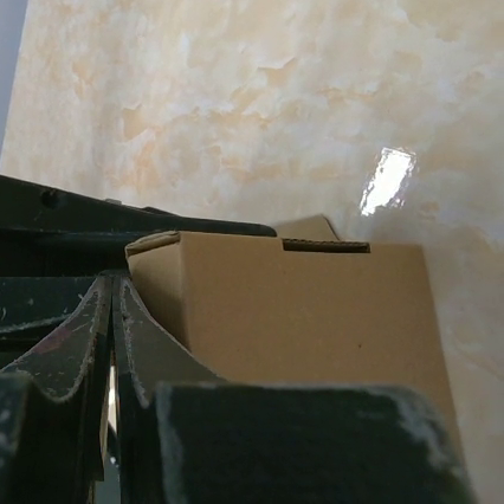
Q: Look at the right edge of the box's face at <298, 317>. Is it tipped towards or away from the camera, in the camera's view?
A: Away from the camera
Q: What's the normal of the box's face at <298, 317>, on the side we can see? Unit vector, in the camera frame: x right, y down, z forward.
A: x=0.70, y=-0.17, z=-0.69
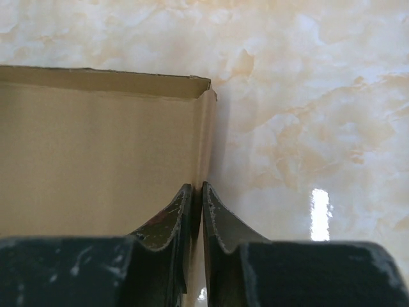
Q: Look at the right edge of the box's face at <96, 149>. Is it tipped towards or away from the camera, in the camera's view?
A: Towards the camera
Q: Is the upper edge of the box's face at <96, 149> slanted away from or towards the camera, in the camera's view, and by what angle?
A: Away from the camera by 6°
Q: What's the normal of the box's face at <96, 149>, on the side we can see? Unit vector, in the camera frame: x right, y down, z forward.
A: x=-0.12, y=-0.08, z=-0.99
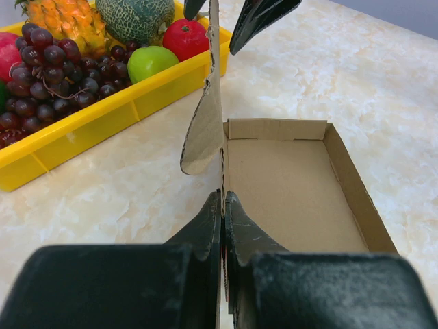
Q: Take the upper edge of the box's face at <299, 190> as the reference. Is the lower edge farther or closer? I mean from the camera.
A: Closer
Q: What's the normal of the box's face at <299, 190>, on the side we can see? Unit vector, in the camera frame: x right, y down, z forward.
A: x=0.03, y=-0.60, z=-0.80
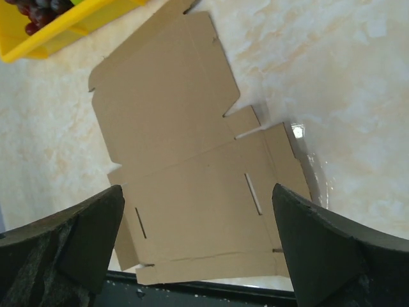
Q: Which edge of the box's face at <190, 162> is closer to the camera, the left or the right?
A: The right edge
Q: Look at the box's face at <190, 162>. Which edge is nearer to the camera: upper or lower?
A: The upper edge
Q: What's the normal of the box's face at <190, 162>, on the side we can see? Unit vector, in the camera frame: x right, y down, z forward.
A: x=-0.52, y=0.12, z=-0.84
